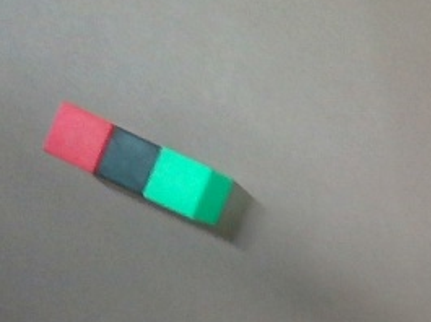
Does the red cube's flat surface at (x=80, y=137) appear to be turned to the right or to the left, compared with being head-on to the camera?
To the left
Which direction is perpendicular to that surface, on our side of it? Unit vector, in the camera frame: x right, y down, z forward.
(-0.37, -0.19, -0.91)
